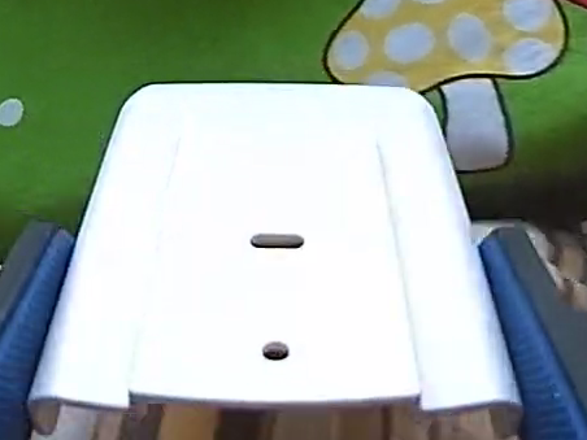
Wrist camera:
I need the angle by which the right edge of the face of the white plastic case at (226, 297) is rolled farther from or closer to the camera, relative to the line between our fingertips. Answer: farther by 1°
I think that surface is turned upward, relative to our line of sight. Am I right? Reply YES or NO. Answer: YES
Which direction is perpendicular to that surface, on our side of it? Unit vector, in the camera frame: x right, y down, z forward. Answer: x=0.03, y=-0.80, z=-0.60
